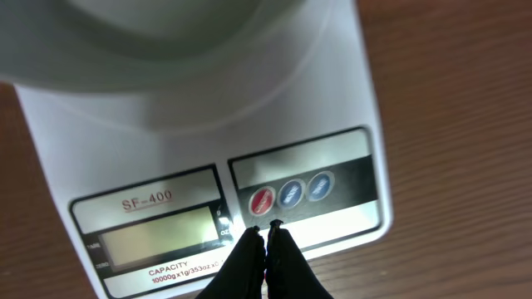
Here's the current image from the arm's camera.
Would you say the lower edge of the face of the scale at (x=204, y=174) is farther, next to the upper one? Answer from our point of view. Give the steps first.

Normal (right, down, forward): x=0.10, y=0.18, z=-0.98
Result: Yes

